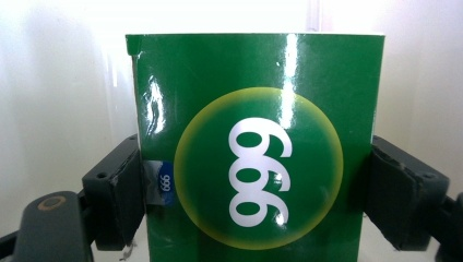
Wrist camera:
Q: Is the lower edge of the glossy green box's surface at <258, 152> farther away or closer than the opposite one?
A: farther away
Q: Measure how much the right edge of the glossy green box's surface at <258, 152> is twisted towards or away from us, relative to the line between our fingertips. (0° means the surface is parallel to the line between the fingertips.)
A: away by 1°
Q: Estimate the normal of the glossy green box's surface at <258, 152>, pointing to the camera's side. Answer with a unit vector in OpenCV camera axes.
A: [0.02, 0.19, -0.98]
